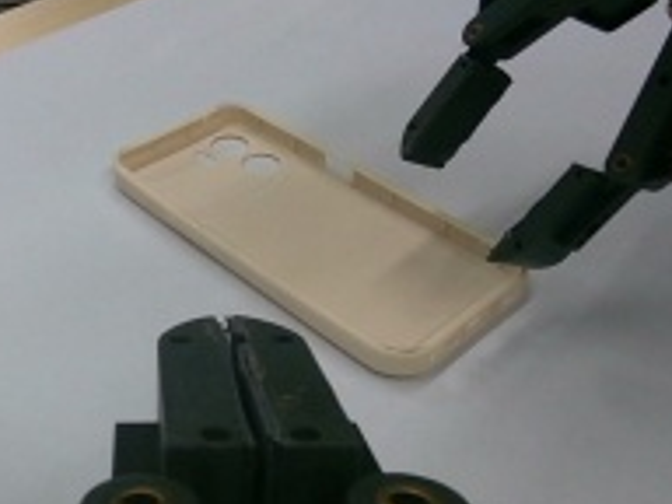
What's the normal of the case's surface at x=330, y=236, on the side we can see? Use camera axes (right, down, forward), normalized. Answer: [0.12, -0.78, -0.62]
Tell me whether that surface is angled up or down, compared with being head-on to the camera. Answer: up
